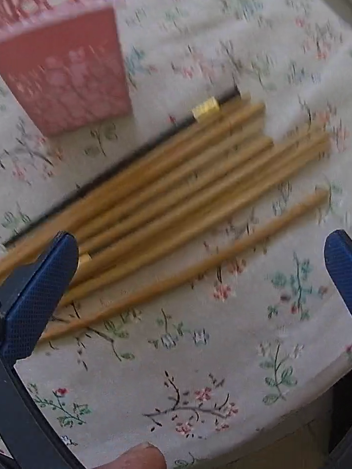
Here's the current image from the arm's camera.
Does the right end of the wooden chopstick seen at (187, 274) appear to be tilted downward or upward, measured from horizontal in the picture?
upward
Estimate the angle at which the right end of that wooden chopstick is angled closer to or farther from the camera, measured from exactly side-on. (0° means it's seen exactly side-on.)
farther from the camera by 5 deg
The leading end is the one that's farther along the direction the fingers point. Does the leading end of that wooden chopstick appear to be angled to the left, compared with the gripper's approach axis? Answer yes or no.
no
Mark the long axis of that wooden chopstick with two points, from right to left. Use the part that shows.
(328, 191) and (38, 338)
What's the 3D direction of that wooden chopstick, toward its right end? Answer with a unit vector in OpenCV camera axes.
(0.89, -0.45, 0.10)
